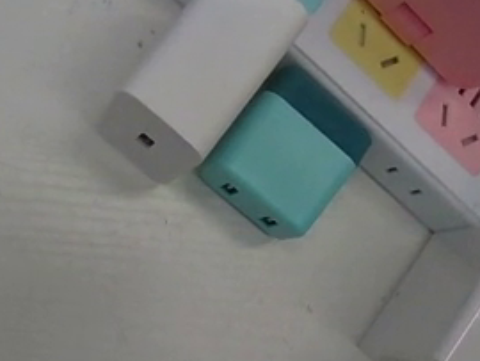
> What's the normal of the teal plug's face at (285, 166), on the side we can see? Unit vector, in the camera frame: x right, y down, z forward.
[0.30, -0.11, -0.95]
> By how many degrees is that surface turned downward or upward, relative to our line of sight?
8° upward
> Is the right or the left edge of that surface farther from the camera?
The right edge
